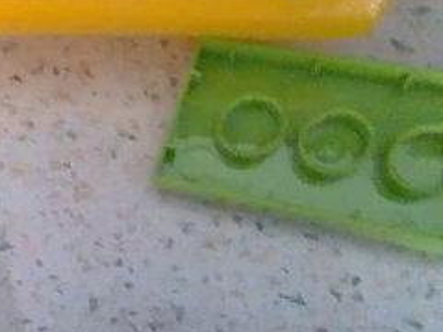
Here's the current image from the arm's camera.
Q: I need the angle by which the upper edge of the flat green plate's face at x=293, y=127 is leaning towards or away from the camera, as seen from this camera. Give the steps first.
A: Normal (right, down, forward): [0.03, -0.07, -1.00]
Result: away by 6°
